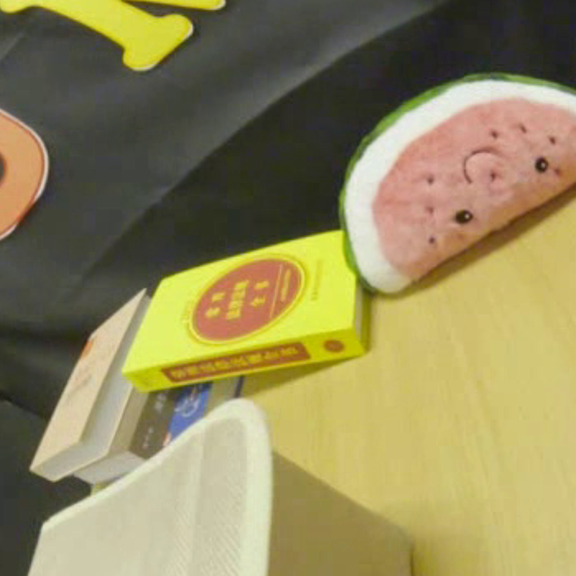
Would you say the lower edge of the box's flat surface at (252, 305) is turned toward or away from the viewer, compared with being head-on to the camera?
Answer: toward
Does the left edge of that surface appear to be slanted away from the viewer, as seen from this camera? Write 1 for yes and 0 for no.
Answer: 1
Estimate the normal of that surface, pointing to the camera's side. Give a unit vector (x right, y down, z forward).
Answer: (-0.42, -0.69, -0.58)
